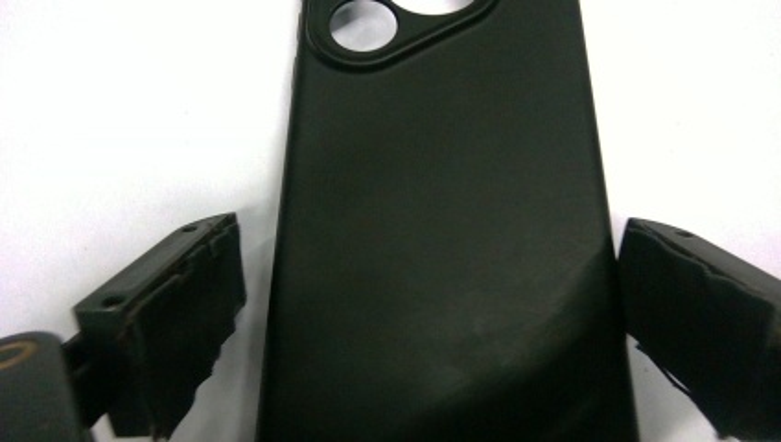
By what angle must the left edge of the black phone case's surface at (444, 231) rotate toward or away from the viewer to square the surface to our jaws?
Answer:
turn it 2° toward the viewer
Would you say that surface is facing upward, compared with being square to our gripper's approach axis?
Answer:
yes
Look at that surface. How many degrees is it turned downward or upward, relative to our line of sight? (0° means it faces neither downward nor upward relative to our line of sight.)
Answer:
13° up
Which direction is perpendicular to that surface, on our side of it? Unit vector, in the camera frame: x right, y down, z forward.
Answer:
[-0.04, -0.25, -0.97]
